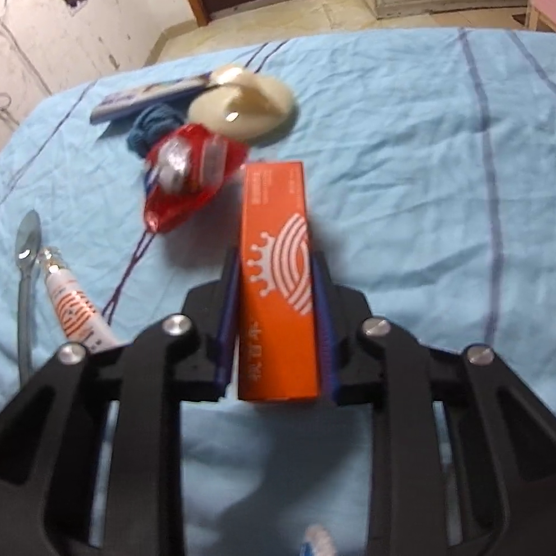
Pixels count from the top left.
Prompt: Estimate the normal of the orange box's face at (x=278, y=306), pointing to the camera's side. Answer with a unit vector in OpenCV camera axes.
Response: [-0.04, -0.29, -0.96]

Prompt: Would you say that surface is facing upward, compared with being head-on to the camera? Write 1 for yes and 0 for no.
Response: 1

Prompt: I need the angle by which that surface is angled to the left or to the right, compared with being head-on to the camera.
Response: Left by 2°

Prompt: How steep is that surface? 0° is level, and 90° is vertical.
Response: 15°

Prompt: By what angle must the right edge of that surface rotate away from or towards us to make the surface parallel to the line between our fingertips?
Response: Turn it away from us by 3°

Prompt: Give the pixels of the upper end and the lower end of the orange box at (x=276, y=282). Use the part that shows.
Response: (x=273, y=162) and (x=278, y=400)

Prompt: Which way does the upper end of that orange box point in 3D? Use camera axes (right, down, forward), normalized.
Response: [-0.02, -0.96, 0.29]

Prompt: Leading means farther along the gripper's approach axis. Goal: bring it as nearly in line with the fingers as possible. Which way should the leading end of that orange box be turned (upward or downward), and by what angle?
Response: Turn it down by 42°

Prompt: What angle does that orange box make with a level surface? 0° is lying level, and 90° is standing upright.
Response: 8°

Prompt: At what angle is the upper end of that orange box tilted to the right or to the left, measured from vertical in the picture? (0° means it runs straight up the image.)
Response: Left by 1°

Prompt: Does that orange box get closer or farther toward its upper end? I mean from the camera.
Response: Farther

